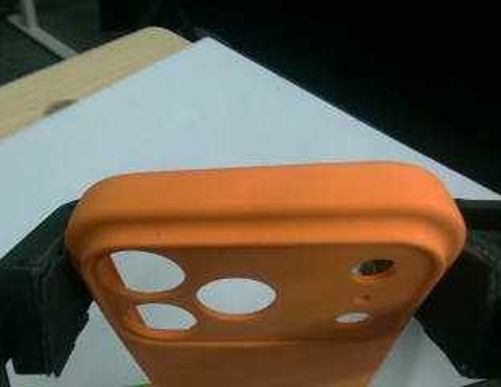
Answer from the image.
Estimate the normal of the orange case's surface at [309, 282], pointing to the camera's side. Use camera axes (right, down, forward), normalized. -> x=0.03, y=0.68, z=-0.73
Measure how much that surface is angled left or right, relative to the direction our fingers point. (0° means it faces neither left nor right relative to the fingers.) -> left by 3 degrees
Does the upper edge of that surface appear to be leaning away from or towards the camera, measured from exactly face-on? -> towards
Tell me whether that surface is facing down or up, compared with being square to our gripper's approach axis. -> down
